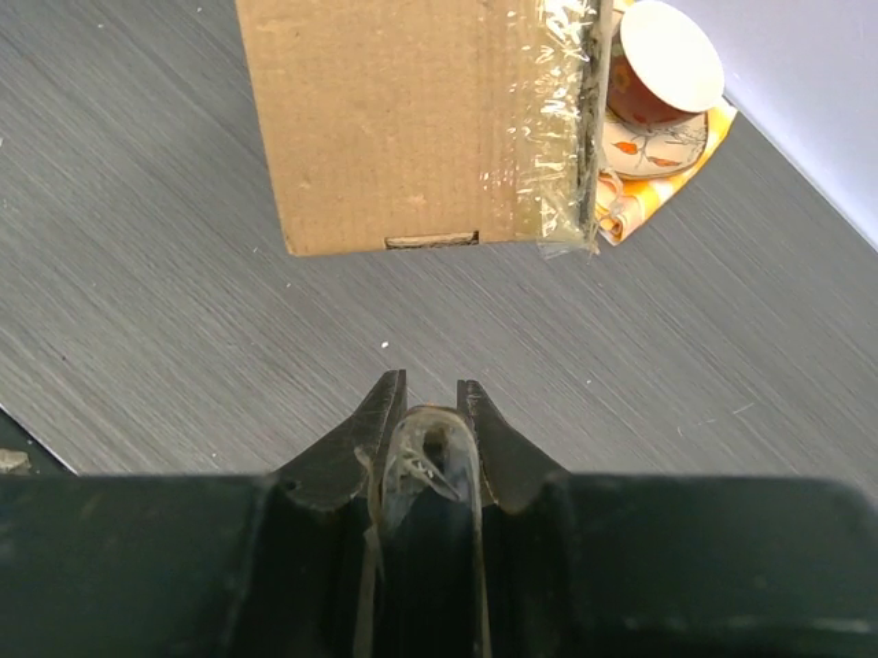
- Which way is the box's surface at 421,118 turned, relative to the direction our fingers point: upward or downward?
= up
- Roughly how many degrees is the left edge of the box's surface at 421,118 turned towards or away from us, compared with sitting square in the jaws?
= 3° towards
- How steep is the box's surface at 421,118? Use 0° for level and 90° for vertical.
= 47°
